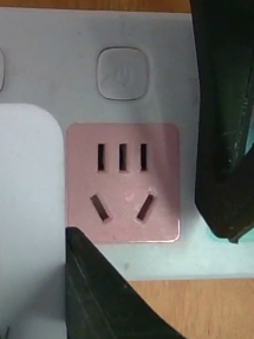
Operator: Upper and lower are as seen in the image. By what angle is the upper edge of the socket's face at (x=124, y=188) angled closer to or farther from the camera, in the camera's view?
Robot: closer by 8 degrees
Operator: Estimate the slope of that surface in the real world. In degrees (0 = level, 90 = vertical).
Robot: 1 degree
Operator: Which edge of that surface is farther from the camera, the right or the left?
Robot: right
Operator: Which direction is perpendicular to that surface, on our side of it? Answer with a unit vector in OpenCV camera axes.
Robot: [0.40, 0.10, -0.91]
